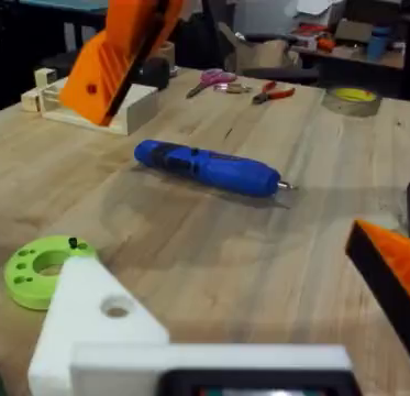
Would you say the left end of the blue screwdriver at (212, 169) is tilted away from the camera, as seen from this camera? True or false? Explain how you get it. Ends: left (135, 149); right (293, 189)
Axis, right to left (right, down, forward): (-0.90, -0.27, 0.34)
Result: True
